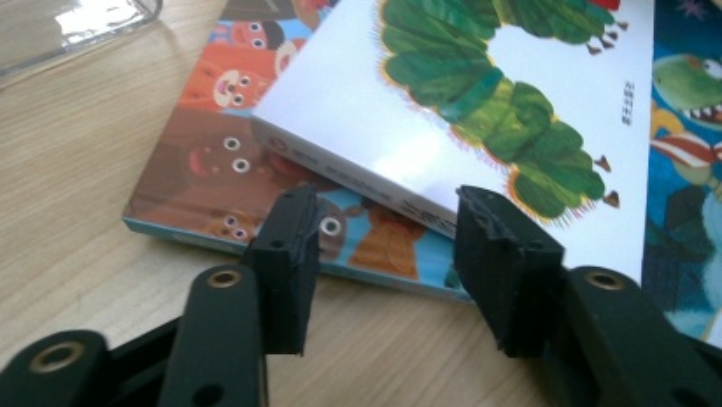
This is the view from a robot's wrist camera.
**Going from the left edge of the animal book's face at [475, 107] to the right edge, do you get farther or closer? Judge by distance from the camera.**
Farther

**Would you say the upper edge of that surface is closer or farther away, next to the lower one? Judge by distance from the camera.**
Farther away

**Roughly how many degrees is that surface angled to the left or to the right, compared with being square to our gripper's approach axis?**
13° right

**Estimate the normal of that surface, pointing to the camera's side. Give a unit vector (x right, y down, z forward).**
[0.20, -0.40, -0.89]

